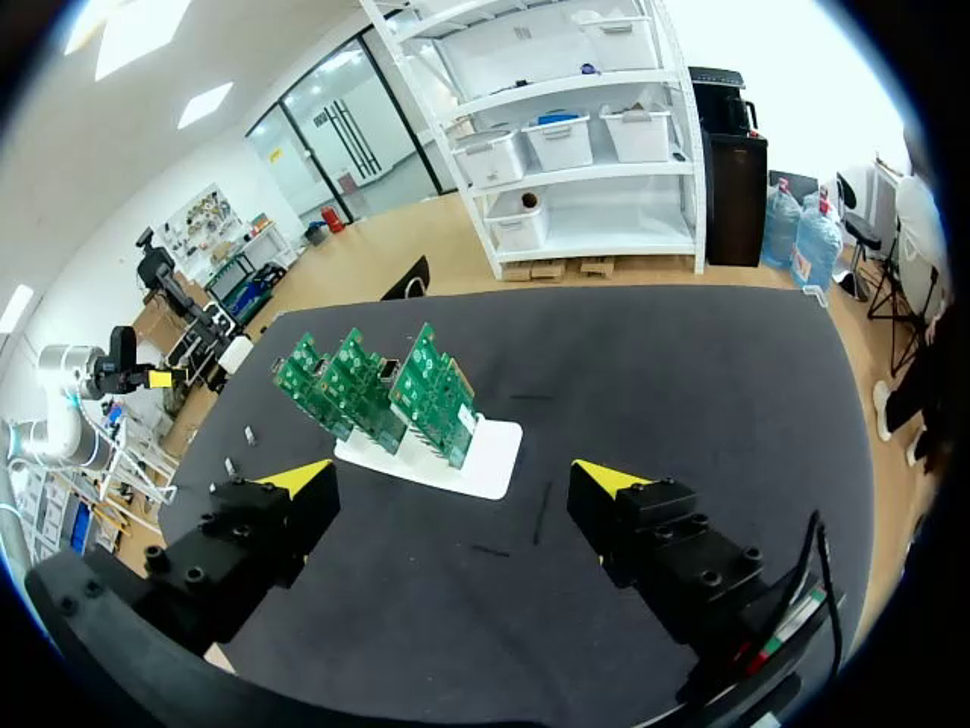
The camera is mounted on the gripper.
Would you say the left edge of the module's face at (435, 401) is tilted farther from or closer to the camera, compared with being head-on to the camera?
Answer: closer to the camera
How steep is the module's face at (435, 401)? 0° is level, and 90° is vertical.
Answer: 89°
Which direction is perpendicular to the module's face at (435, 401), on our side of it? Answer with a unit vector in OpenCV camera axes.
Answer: [0.91, 0.03, -0.41]
